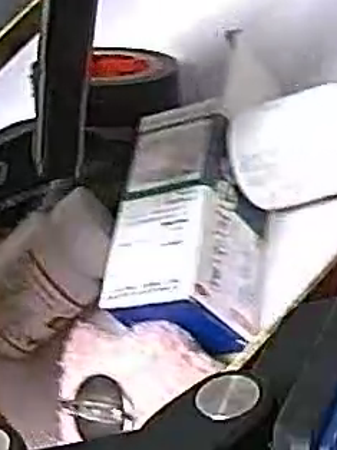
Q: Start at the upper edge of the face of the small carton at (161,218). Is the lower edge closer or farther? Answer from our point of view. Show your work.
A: Normal (right, down, forward): (-0.56, -0.53, -0.63)
Result: Closer
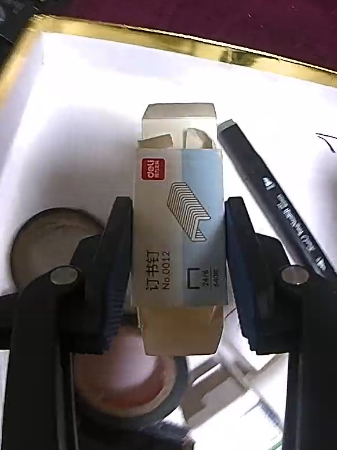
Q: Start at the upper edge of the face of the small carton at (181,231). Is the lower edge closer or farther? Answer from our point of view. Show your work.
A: Normal (right, down, forward): (-0.02, -0.17, -0.98)
Result: Closer
